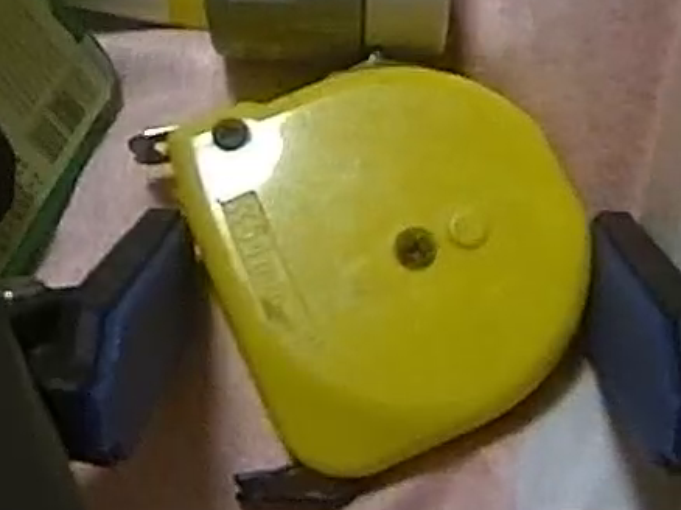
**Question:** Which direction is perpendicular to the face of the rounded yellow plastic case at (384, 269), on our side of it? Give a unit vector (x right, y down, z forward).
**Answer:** [-0.03, -0.21, -0.98]

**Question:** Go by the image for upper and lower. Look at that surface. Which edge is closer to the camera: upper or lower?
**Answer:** the lower edge

